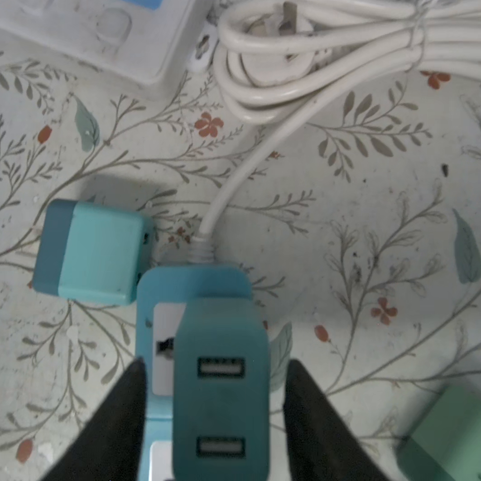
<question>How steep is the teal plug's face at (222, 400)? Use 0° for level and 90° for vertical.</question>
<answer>3°</answer>
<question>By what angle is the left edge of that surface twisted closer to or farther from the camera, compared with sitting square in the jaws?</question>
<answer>1° farther</answer>
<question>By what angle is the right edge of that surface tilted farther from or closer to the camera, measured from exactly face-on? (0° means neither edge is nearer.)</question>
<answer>1° farther</answer>
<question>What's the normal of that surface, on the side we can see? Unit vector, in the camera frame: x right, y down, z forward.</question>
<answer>x=0.08, y=0.01, z=-1.00</answer>
